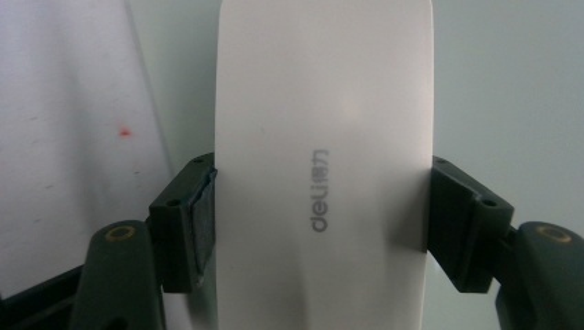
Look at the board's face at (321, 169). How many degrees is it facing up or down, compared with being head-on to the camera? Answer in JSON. {"direction": "down", "degrees": 3}
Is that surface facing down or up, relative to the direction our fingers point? Up.
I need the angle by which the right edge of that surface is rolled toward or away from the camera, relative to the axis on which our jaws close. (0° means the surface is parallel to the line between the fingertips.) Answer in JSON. {"direction": "toward", "degrees": 2}
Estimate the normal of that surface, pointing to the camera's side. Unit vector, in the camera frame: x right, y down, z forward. x=-0.02, y=0.03, z=-1.00
